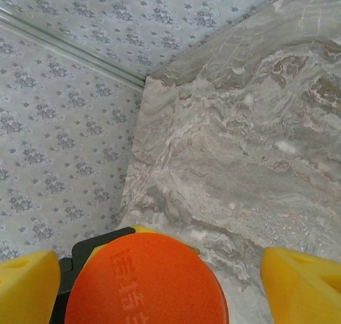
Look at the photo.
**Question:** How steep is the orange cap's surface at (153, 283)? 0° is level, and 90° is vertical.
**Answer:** 45°.

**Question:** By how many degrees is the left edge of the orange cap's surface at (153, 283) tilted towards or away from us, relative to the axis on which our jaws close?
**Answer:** Away from us by 8°.

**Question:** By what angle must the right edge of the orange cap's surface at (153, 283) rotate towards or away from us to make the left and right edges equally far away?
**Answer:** Turn it away from us by 9°.

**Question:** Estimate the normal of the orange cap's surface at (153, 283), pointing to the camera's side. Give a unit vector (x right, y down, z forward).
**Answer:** x=-0.11, y=-0.50, z=-0.86

